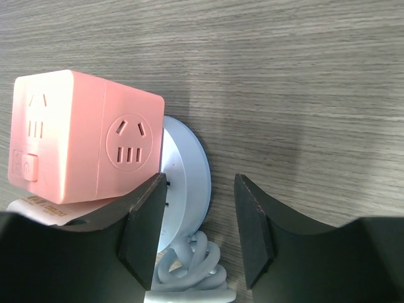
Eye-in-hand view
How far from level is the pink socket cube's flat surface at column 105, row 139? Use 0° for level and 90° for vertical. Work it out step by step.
Normal (right, down, forward): x=0.74, y=0.12, z=-0.66
Up: x=-0.47, y=0.09, z=-0.88
Result: 76 degrees.
